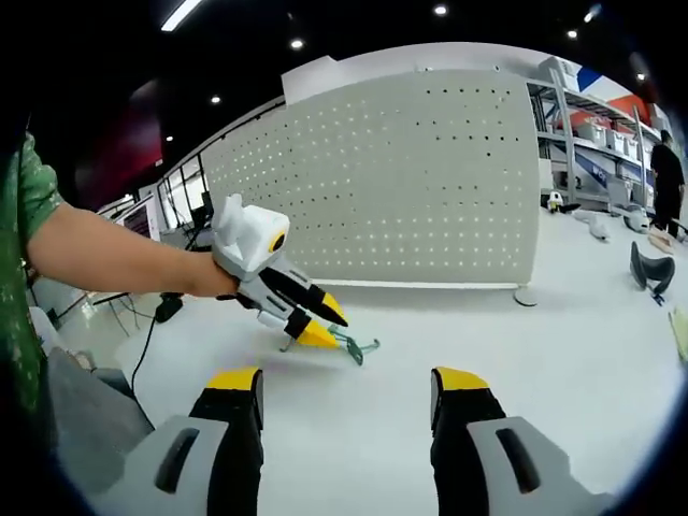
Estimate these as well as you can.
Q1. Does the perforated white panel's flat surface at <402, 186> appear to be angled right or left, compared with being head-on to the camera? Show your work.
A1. Normal (right, down, forward): (-0.38, 0.42, -0.83)
Result: Left

